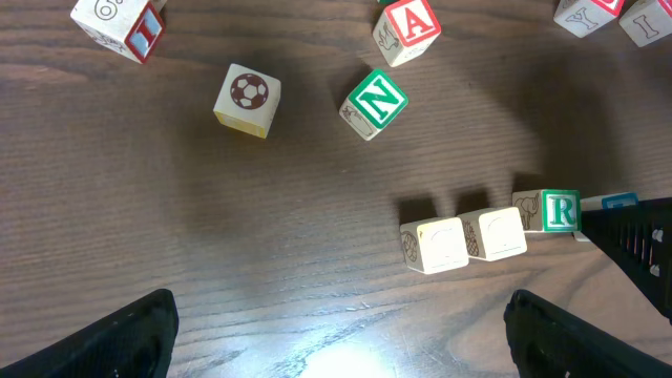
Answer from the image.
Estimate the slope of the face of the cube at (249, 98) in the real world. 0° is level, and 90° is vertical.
1°
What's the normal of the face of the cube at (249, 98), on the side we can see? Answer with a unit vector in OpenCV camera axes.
[0.17, -0.06, -0.98]
